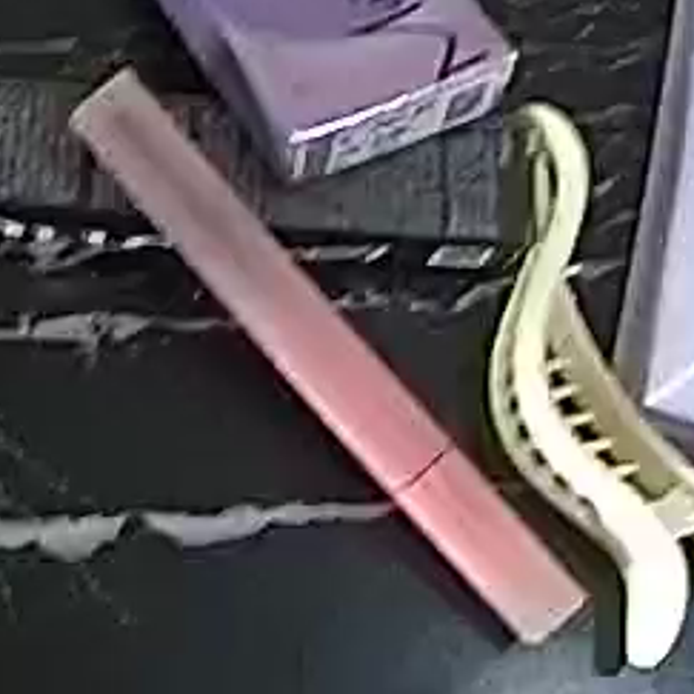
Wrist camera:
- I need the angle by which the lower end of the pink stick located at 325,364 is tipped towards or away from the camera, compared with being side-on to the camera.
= 6° away
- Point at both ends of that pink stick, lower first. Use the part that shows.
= 563,631 and 90,91
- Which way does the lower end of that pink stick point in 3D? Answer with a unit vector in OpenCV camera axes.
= (0.65, 0.75, 0.10)
